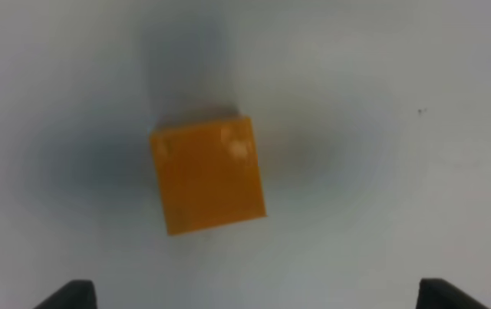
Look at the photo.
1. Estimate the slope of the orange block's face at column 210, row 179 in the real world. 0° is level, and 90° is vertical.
3 degrees
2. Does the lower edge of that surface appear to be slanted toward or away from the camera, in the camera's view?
away from the camera
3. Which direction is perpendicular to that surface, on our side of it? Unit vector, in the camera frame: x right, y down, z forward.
(0.06, 0.11, -0.99)
